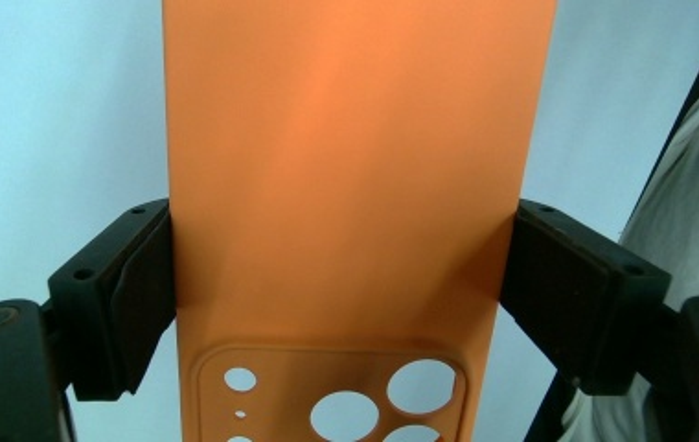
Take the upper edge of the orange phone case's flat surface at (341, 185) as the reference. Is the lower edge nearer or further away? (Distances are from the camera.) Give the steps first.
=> Normal (right, down, forward): [0.14, 0.28, -0.95]
Result: further away
